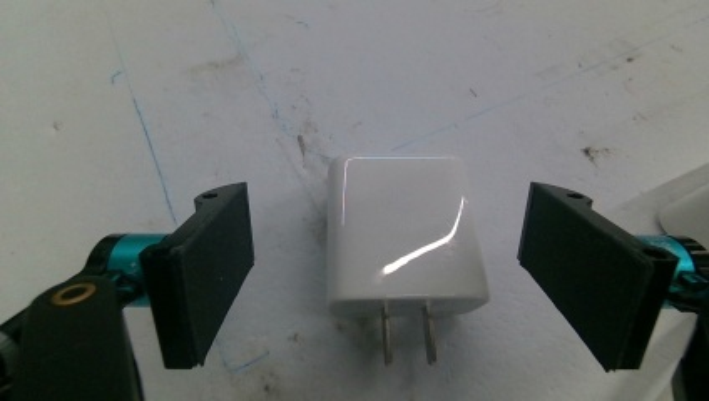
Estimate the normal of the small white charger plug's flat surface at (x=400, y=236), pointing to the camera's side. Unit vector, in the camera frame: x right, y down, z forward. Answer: [0.02, -0.46, -0.89]
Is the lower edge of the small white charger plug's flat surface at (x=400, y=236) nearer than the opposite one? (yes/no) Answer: Yes.
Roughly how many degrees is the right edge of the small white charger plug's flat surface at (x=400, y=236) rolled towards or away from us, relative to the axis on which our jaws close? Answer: Away from us by 1 deg.
